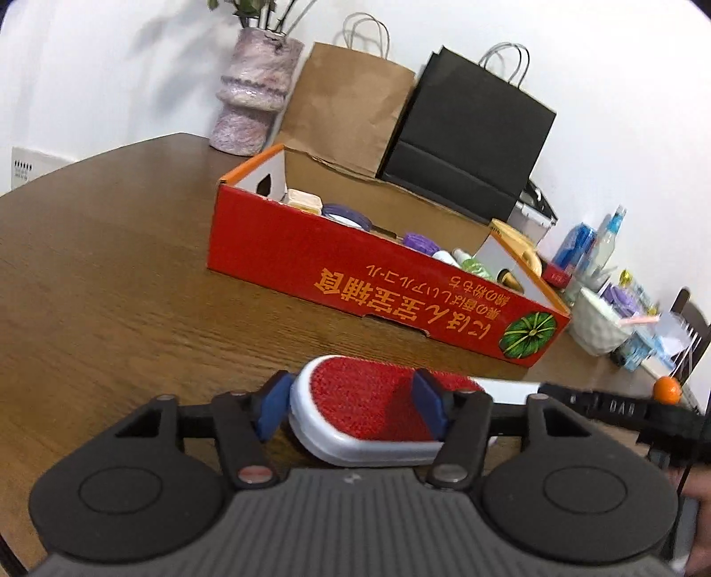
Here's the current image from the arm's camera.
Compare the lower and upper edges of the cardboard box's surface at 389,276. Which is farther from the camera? Lower
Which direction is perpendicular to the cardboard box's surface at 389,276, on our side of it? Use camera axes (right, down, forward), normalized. x=0.01, y=0.54, z=-0.84
